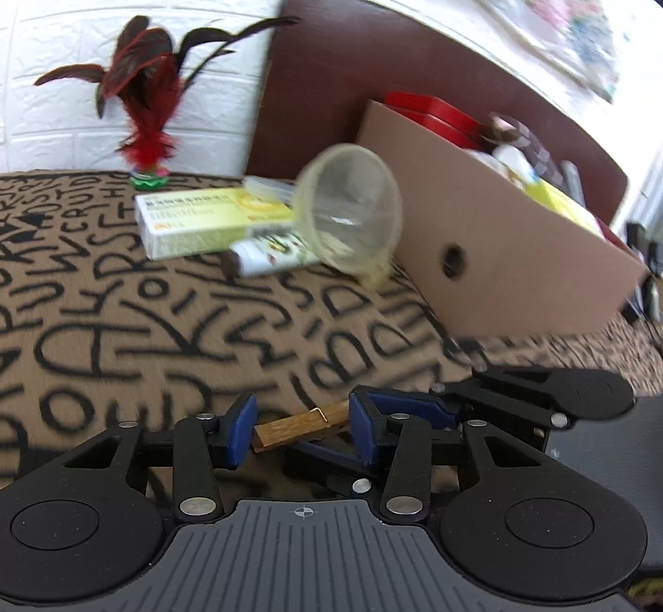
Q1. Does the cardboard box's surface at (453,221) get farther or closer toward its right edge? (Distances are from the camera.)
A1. closer

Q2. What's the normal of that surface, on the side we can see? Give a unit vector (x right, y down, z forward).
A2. x=-0.92, y=-0.02, z=-0.40

